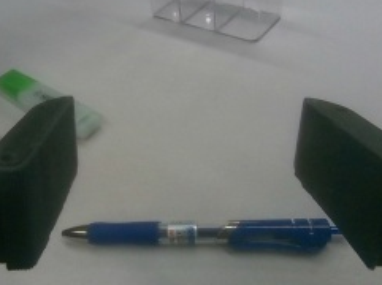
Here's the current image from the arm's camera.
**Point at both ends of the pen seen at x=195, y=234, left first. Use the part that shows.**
x=62, y=232 and x=339, y=235

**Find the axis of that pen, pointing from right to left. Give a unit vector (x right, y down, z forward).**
(-1.00, 0.04, 0.06)

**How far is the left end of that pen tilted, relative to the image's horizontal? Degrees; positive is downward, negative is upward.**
-1

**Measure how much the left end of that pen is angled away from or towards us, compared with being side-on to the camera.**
away from us by 4 deg

